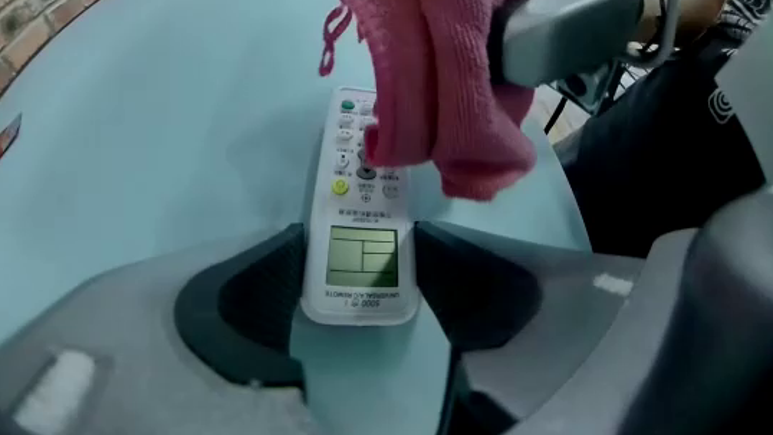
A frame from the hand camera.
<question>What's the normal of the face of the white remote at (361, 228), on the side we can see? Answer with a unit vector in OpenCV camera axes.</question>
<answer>(0.18, -0.12, -0.98)</answer>
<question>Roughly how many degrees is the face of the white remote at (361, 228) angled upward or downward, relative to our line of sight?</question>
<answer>4° upward</answer>
